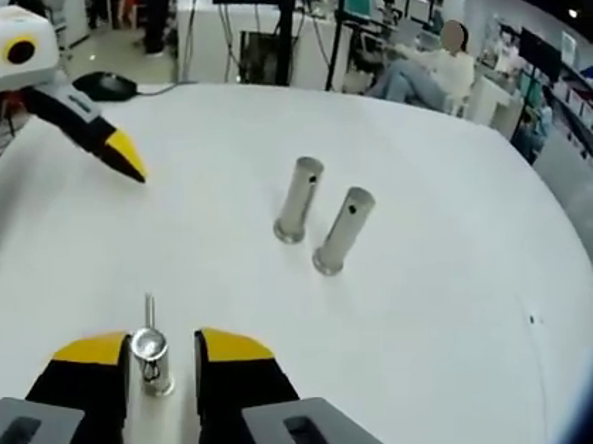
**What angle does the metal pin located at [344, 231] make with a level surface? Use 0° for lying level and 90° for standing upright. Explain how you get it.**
Ends: upper [364, 189]; lower [321, 272]
Axis, lower to upper (right, down, forward): x=0.27, y=-0.71, z=-0.65
Up: x=0.26, y=-0.71, z=-0.66
Result: 89 deg

